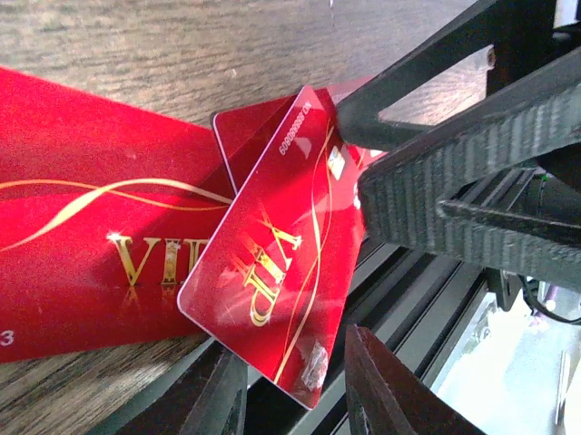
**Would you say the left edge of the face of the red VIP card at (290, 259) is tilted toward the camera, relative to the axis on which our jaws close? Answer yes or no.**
Yes.

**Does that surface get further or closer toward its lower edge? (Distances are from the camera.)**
Closer.

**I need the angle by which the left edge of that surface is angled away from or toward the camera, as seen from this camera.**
Toward the camera by 47°.

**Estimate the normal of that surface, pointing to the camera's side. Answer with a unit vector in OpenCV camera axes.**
(0.72, -0.18, -0.67)

